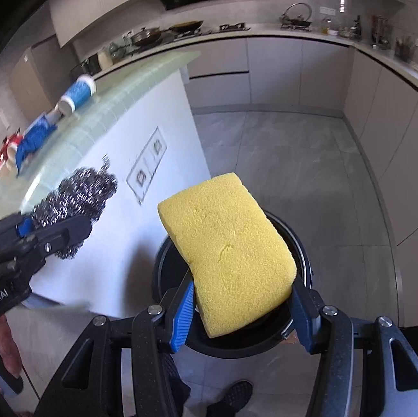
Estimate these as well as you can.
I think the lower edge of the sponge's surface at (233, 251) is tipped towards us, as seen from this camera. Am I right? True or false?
True
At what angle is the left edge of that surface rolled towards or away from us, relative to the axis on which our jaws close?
Away by 3°
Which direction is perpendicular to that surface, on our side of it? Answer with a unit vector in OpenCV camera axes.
[-0.18, -0.57, -0.80]
